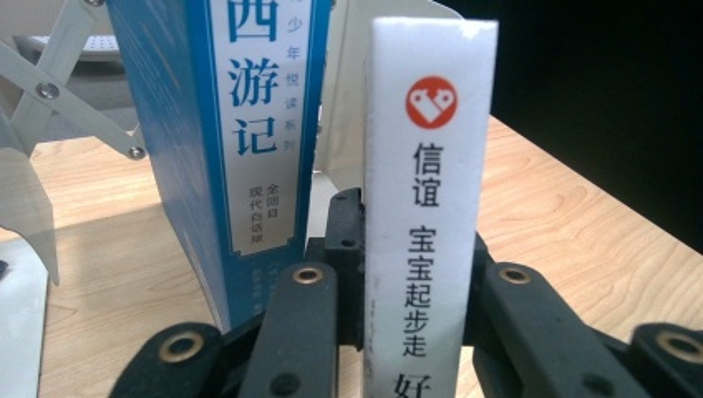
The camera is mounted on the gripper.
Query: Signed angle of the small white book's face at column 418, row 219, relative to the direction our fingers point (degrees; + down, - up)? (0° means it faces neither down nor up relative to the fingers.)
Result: 3
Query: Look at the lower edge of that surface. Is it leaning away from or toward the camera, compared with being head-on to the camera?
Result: Away
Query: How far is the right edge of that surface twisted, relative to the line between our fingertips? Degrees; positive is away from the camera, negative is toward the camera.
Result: -3
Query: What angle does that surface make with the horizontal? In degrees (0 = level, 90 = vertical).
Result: 70°
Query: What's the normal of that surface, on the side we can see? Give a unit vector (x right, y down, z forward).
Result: (-0.06, 0.35, -0.93)
